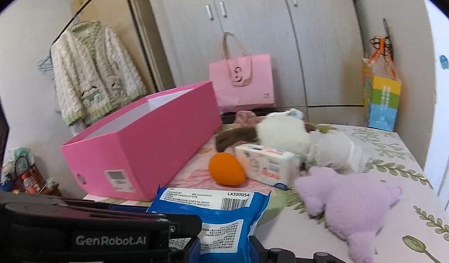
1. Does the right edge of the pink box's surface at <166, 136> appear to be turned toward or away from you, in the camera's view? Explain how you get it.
Normal (right, down, forward): (0.91, -0.05, -0.41)
Result: Away from me.
